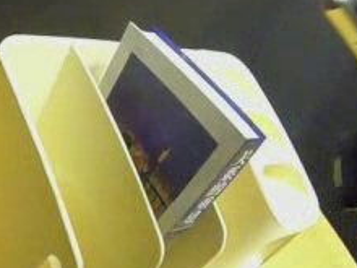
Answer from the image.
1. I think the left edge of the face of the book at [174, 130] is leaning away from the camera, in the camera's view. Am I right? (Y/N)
Y
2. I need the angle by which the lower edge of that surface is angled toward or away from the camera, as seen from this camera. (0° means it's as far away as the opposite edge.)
Away by 3 deg.
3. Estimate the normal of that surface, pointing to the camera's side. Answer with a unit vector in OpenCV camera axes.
(-0.66, 0.04, -0.75)
